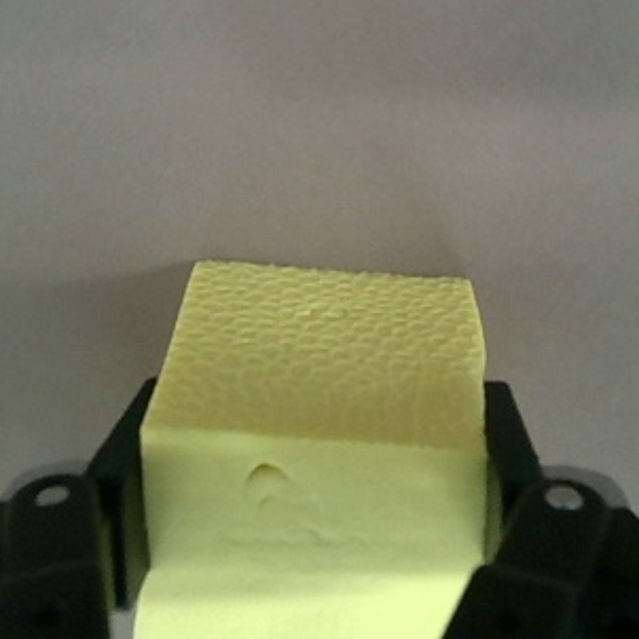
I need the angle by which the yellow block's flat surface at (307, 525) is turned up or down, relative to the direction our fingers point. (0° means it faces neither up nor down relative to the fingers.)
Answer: down by 9°
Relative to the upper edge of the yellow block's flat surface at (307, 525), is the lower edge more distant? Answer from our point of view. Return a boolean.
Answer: true
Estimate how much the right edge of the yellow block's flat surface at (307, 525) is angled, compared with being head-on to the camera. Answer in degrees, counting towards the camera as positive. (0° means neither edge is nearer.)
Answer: 3
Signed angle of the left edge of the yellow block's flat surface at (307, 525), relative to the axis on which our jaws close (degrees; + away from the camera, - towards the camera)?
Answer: -1
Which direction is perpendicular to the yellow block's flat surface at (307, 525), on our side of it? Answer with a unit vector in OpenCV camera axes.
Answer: x=-0.04, y=0.44, z=-0.90
